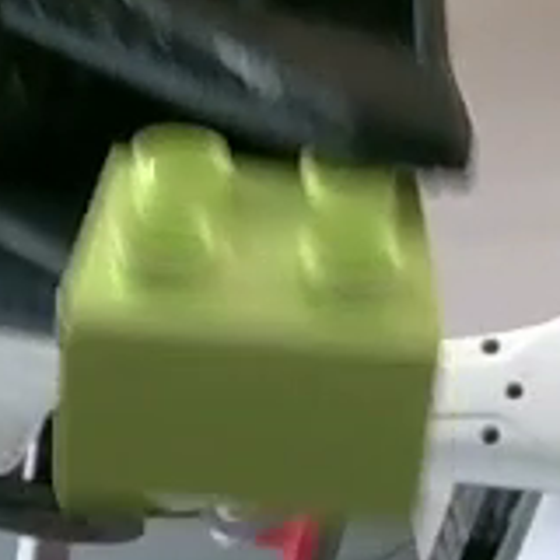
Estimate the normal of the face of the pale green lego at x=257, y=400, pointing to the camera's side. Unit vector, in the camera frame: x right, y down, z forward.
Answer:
(-0.13, 0.43, -0.89)
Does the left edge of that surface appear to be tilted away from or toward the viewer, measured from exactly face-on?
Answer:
Away
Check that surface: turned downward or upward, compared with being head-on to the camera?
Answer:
Down
